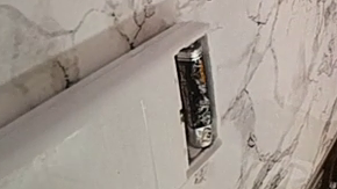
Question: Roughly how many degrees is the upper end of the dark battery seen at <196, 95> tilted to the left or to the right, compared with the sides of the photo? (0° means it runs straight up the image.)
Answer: To the left by 8°.

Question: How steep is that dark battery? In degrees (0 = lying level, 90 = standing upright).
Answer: 2°.

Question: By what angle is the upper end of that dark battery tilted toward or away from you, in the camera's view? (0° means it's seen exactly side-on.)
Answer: Toward me by 26°.

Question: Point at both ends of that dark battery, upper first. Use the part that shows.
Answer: <187, 43> and <202, 148>

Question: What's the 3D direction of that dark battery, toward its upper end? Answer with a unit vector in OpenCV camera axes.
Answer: x=-0.16, y=-0.90, z=-0.41

